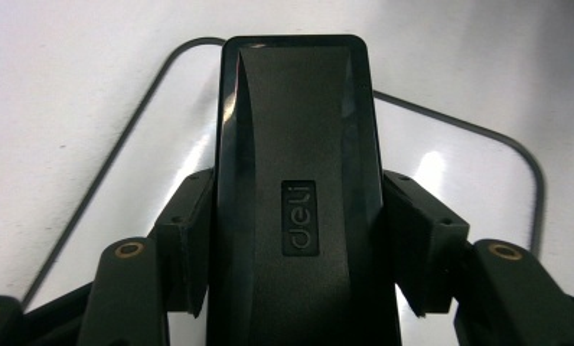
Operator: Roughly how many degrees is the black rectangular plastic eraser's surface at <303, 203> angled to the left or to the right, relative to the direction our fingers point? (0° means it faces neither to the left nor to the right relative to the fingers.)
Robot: 0°
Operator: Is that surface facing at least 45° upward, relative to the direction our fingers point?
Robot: nope
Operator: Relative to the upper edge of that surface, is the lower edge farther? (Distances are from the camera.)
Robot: nope
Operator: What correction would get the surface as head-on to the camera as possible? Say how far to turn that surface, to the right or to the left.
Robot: turn it left by 6°
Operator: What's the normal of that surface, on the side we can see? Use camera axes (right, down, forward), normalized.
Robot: x=0.06, y=-0.27, z=-0.96
